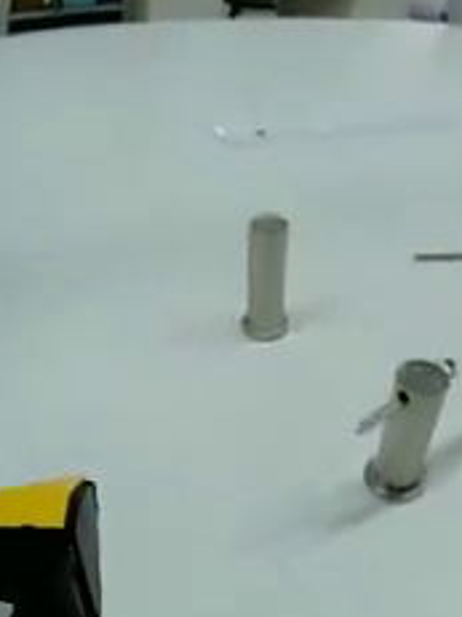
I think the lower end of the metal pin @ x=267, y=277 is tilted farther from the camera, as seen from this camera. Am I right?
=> yes
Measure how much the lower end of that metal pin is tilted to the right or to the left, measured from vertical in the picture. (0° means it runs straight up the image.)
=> 3 degrees left
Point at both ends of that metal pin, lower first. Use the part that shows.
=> x=264, y=340 and x=270, y=214
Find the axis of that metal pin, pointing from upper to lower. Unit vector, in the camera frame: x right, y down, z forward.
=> x=-0.01, y=0.80, z=0.60
